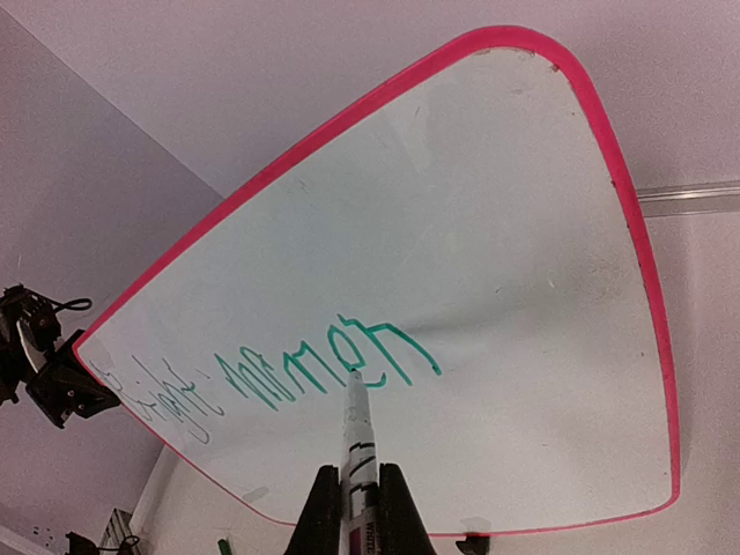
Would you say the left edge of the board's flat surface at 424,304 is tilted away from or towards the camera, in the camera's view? away
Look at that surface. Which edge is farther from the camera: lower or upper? lower
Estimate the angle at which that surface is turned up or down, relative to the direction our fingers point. 10 degrees down
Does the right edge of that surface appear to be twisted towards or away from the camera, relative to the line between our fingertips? towards
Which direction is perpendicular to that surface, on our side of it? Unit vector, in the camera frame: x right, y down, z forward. [-0.28, 0.57, -0.77]
